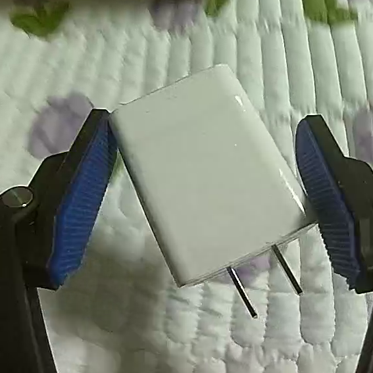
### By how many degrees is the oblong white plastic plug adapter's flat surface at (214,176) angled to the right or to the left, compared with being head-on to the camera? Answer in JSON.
{"direction": "left", "degrees": 2}

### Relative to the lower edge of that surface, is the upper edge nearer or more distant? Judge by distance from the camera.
more distant

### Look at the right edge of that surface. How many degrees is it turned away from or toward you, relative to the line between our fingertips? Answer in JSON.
{"direction": "toward", "degrees": 4}

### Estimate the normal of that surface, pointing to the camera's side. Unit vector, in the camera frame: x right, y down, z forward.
[-0.10, -0.24, -0.97]

